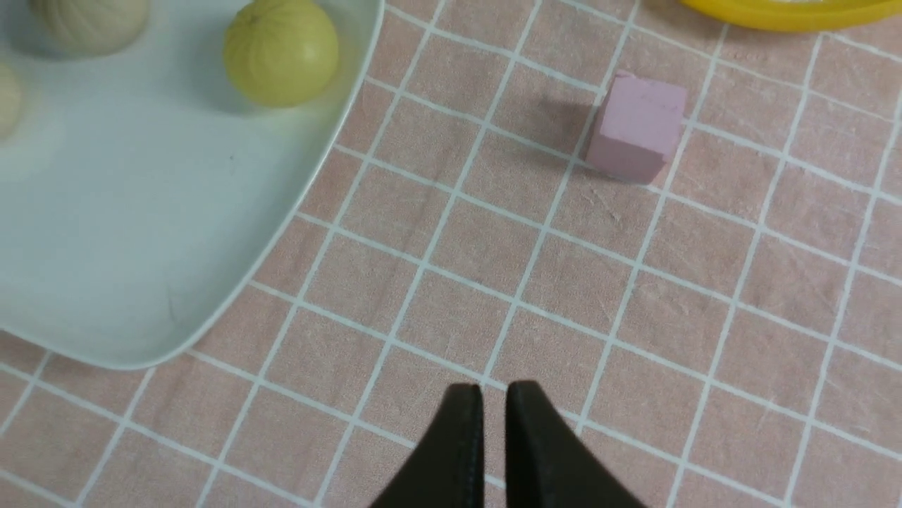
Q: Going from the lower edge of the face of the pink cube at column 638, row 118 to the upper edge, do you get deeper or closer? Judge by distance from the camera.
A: deeper
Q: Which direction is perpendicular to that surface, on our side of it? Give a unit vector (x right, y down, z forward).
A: [0.01, -0.27, -0.96]
